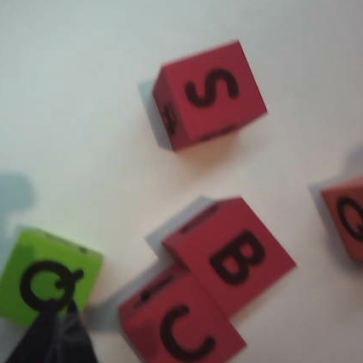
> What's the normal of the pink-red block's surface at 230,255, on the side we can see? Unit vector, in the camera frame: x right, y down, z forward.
(0.19, -0.09, -0.98)
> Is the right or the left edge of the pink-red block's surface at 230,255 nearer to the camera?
left
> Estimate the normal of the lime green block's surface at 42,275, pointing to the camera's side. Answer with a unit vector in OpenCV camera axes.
(0.21, -0.10, -0.97)
